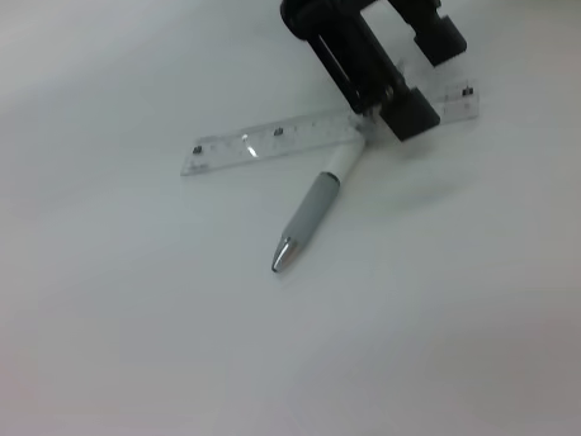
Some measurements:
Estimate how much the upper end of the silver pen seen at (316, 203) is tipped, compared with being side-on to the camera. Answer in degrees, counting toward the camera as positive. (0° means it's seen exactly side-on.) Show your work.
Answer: Ends: upper (358, 134); lower (275, 272)
Axis, lower to upper (right, down, forward): (0.46, -0.73, 0.51)
Result: -33
